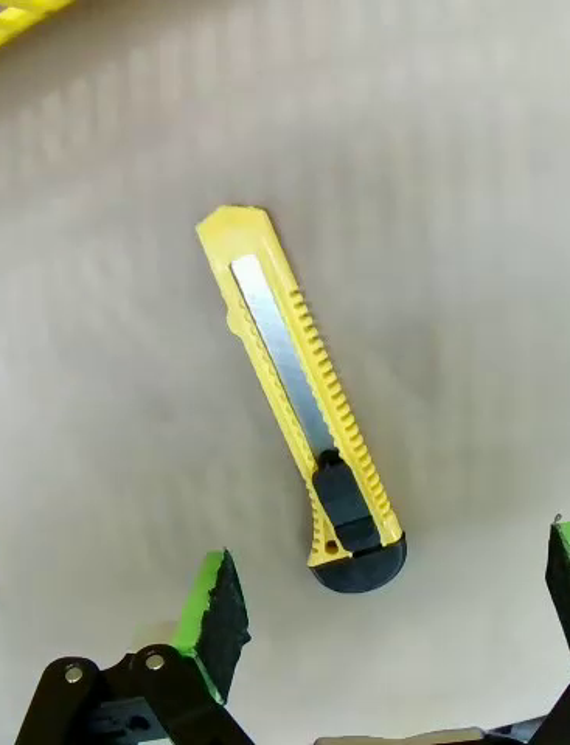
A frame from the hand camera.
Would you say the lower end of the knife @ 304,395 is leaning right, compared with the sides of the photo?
Yes.
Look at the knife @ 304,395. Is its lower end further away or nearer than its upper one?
Further away.
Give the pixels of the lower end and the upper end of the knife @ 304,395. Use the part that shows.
385,585 and 228,204
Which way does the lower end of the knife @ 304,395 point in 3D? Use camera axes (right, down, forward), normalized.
(0.38, 0.91, 0.18)
